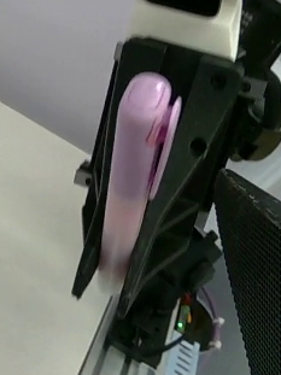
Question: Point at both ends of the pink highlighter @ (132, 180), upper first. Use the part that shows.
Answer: (159, 74) and (105, 291)

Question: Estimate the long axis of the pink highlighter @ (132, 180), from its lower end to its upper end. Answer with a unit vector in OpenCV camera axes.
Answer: (0.20, -0.75, -0.63)

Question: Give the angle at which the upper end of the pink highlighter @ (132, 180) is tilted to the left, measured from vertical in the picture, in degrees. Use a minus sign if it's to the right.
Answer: -14

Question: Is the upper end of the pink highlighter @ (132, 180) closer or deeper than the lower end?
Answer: closer

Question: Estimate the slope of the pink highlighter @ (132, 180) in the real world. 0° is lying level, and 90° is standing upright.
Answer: 75 degrees

